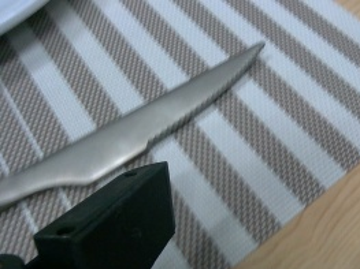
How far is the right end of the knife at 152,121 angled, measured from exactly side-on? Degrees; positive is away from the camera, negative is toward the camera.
2
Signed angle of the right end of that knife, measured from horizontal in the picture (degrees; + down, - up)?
-31
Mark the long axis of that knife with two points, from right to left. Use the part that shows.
268,53 and 1,210
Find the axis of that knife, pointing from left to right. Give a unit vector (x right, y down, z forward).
x=0.83, y=-0.56, z=0.07
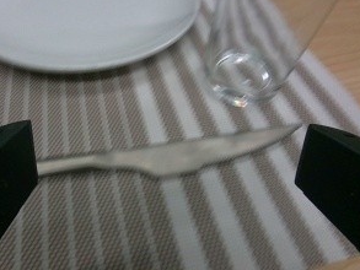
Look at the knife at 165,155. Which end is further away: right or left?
right
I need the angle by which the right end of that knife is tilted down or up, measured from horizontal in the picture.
7° up
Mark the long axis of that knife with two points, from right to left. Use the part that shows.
303,138 and 37,170
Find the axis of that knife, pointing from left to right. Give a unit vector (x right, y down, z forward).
x=0.96, y=-0.11, z=0.24
